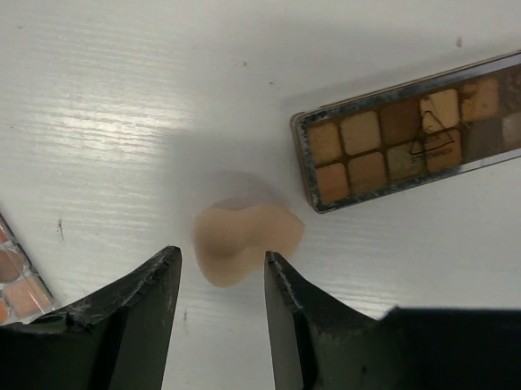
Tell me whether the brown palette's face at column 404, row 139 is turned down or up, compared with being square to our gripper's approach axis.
Up.
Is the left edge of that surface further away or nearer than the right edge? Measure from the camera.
Nearer.
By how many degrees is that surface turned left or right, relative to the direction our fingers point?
5° right.
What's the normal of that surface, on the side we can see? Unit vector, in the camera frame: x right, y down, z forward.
[0.13, 0.23, -0.96]
